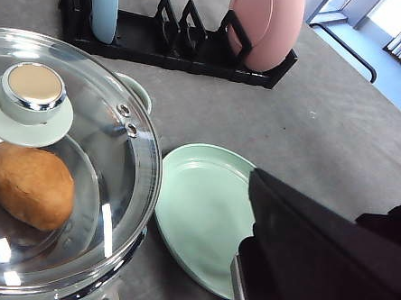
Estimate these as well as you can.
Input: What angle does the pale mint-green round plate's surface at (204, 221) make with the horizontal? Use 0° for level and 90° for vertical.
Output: 1°.
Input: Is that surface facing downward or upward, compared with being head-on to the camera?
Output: Up.
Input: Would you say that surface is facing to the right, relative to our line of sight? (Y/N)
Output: Y
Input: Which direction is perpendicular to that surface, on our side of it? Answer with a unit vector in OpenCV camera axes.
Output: x=0.47, y=-0.56, z=-0.68
